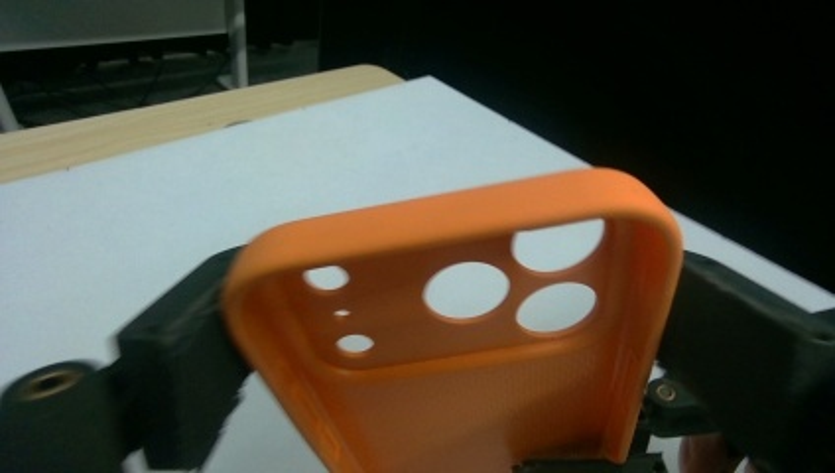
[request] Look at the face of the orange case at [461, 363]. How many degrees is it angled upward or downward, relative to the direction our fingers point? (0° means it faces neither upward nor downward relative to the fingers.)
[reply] 17 deg down
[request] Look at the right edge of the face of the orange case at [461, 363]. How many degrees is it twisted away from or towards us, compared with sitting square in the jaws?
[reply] 3 deg away
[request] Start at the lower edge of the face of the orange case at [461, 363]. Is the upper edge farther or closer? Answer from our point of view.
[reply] Closer
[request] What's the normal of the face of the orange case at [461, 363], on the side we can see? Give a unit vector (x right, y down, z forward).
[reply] [0.05, 0.57, -0.82]
